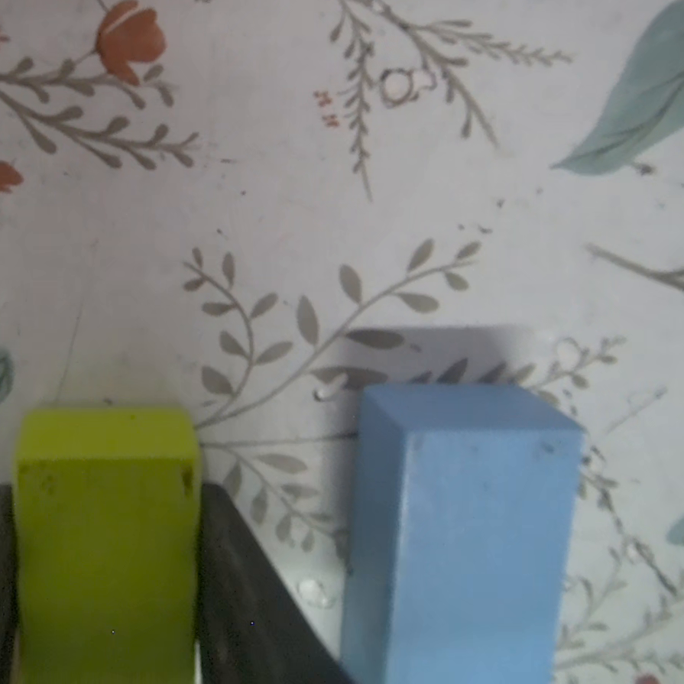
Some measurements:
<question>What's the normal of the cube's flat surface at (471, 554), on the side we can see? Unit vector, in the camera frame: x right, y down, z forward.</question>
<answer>[0.36, 0.34, -0.87]</answer>
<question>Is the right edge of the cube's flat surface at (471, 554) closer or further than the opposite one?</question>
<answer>Further.</answer>
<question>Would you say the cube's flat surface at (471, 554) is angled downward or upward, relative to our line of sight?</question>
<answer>Down.</answer>
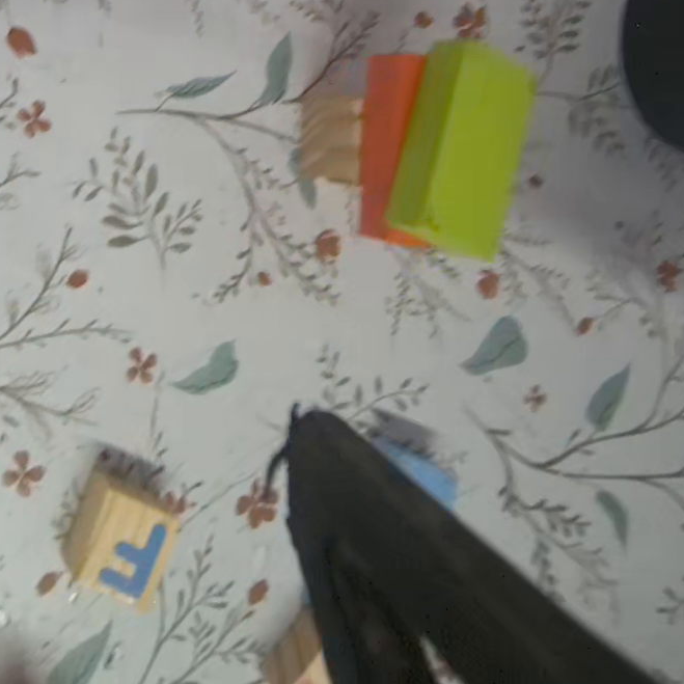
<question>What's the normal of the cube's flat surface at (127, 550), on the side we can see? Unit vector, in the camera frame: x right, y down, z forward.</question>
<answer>[0.63, 0.22, -0.75]</answer>
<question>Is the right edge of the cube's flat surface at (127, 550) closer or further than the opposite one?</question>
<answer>Further.</answer>
